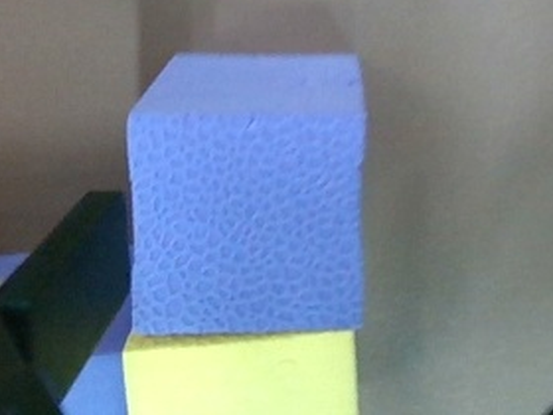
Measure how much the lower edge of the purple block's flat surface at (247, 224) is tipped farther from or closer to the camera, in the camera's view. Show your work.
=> Normal (right, down, forward): (-0.05, 0.40, -0.92)
Result: 24 degrees farther
